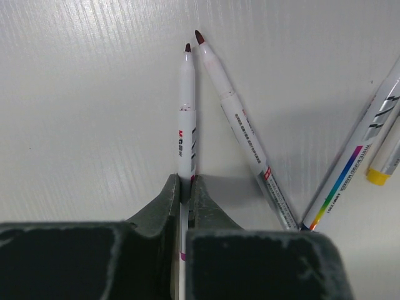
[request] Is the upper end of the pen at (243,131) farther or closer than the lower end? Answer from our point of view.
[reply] closer
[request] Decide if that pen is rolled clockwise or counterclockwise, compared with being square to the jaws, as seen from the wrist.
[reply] counterclockwise
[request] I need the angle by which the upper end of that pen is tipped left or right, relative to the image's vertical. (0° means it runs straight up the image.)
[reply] left by 25 degrees
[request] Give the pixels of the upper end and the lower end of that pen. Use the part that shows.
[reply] (197,30) and (290,232)
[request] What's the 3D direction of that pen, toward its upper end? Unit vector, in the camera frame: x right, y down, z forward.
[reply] [-0.45, -0.87, -0.21]
